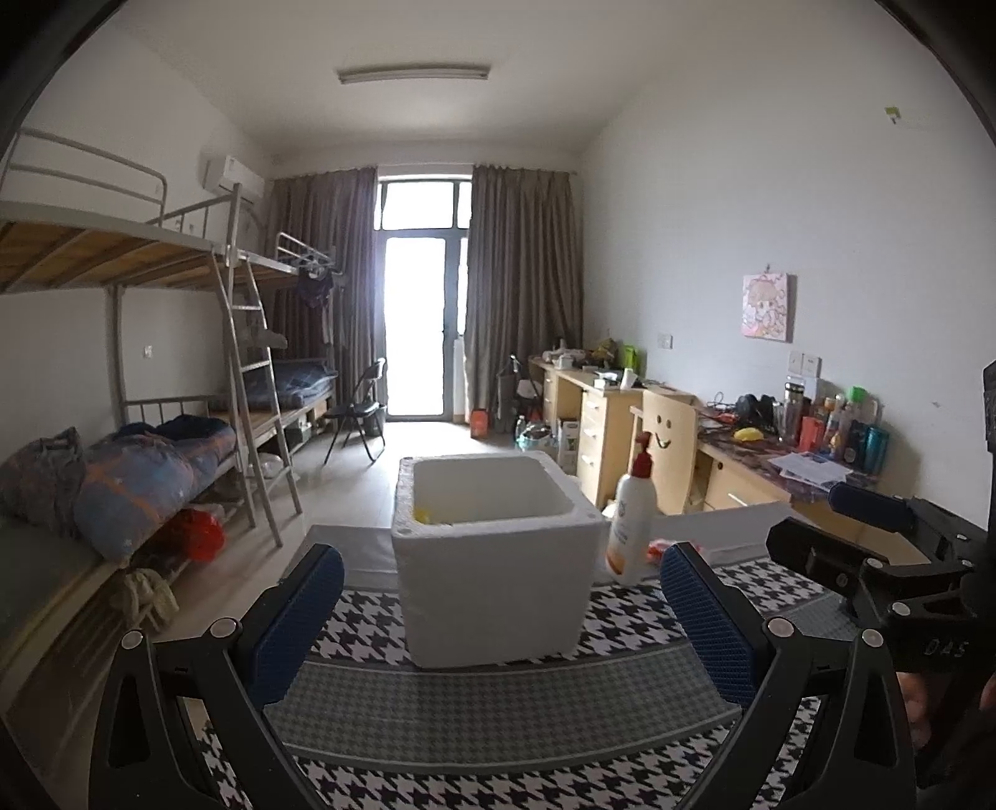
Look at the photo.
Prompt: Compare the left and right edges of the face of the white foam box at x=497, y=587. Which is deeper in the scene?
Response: The right edge.

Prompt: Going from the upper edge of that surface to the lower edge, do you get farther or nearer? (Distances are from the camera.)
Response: Farther.

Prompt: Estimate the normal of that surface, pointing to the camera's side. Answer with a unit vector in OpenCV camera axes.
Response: (0.20, 0.23, -0.95)

